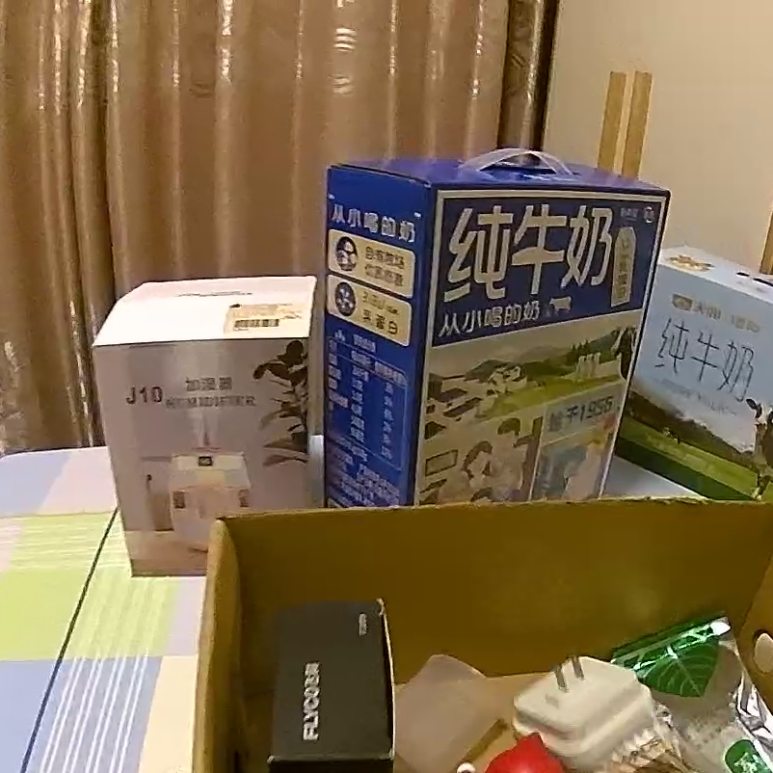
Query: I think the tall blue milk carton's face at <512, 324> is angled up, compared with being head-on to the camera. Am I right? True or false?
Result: false
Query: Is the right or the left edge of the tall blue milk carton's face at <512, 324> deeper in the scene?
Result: right
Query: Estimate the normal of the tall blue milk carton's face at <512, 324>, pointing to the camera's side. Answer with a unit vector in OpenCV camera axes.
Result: [0.61, 0.33, -0.72]
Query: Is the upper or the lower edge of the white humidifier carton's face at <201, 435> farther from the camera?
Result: lower
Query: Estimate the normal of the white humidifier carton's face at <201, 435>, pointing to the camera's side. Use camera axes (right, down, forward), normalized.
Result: [0.05, 0.40, -0.92]
